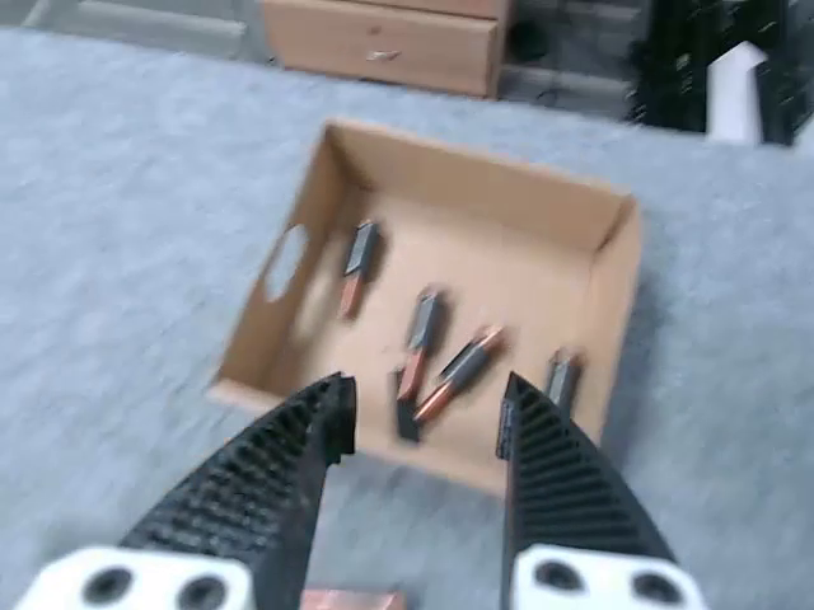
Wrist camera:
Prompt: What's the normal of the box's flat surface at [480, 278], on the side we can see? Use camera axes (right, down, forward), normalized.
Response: (-0.06, -0.31, -0.95)

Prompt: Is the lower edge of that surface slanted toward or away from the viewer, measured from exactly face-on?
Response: toward

